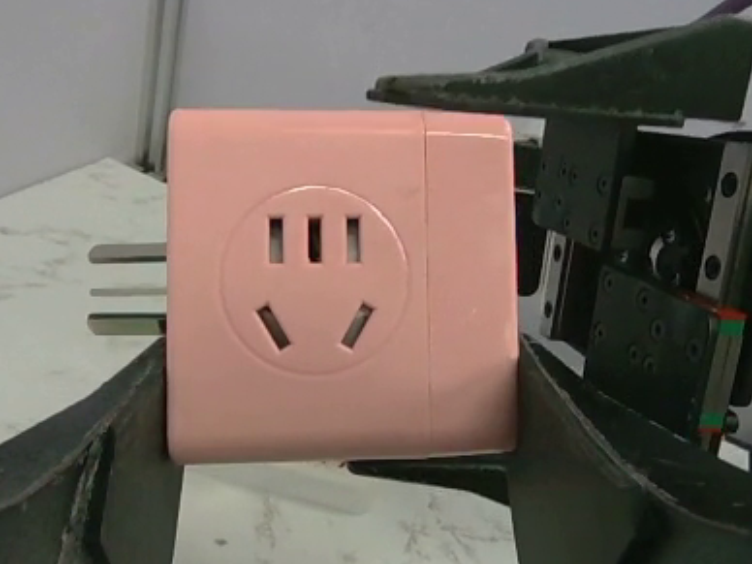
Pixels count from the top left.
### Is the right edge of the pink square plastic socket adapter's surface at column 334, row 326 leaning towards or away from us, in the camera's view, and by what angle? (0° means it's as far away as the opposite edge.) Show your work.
Normal (right, down, forward): (0.08, -0.08, -0.99)
Result: away from us by 2 deg

